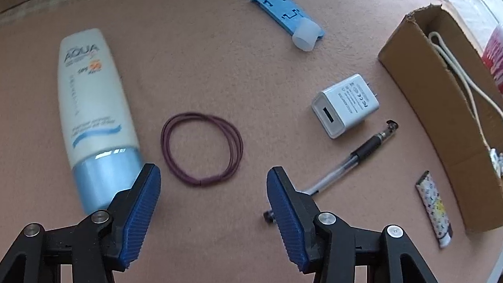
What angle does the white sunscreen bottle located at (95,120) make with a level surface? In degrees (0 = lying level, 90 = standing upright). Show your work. Ends: upper (83,29); lower (117,208)
Axis, lower to upper (right, down, forward): (-0.44, -0.87, 0.22)
Up: (0.23, -0.33, -0.92)
Result: 1 degree.
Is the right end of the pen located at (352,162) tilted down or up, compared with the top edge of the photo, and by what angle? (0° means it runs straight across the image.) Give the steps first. Ends: right (397,123); left (304,196)
Result: Up by 38 degrees.
